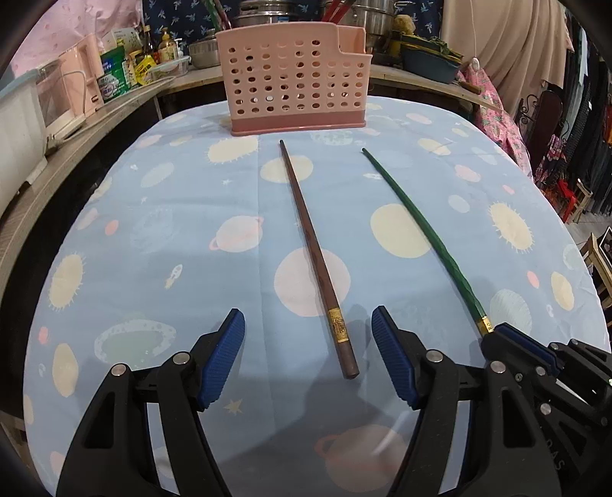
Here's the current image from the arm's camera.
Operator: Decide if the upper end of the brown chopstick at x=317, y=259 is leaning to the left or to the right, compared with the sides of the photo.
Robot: Left
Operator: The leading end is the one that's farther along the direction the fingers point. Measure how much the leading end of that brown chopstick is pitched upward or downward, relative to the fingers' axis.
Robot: 37° up
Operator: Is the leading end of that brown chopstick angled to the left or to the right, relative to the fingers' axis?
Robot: Left
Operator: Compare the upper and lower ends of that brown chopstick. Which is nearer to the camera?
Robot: Lower
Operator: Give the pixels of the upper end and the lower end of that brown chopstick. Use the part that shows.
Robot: x=280, y=140 and x=352, y=379
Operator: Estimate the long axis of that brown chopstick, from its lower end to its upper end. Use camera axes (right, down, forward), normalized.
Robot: (-0.21, -0.77, 0.60)
